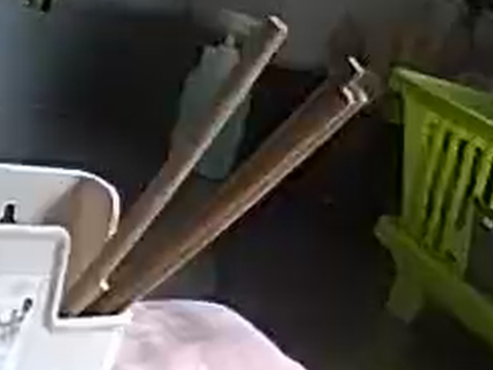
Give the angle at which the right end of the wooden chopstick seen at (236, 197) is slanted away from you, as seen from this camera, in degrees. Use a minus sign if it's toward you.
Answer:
-14
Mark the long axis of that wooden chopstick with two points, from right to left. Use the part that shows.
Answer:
(371, 69) and (95, 320)
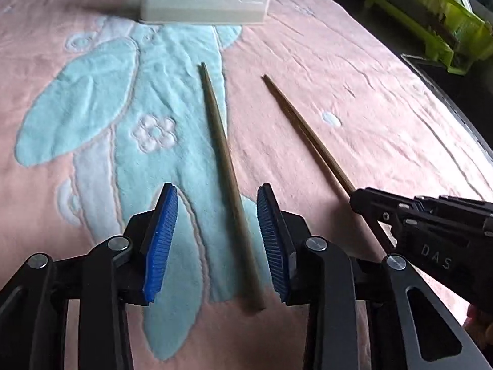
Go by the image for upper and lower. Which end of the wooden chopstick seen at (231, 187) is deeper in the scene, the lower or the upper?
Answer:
The upper end
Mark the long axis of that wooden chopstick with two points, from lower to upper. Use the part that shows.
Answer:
(261, 310) and (202, 63)
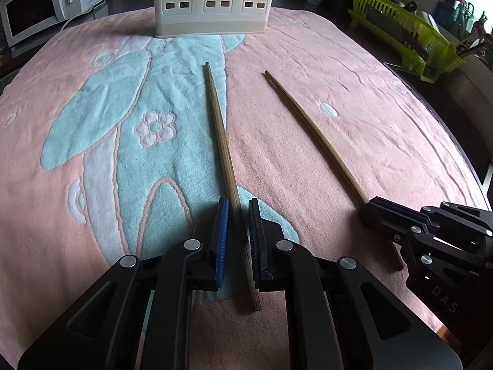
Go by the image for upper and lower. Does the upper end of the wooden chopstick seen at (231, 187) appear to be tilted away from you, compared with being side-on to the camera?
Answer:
Yes
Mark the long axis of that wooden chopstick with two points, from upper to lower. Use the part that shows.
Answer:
(207, 62) and (259, 310)
